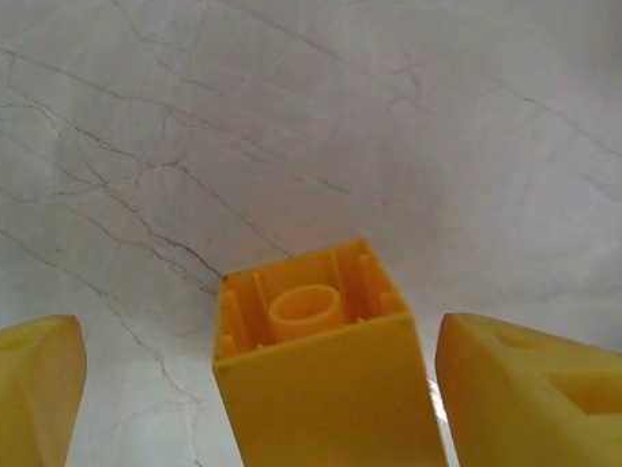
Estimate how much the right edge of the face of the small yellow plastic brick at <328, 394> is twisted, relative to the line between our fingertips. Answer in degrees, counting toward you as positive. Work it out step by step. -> Normal (right, down, forward): [0.10, 0.31, -0.94]
Line between the fingertips: [0.99, -0.02, 0.10]
Result: 0
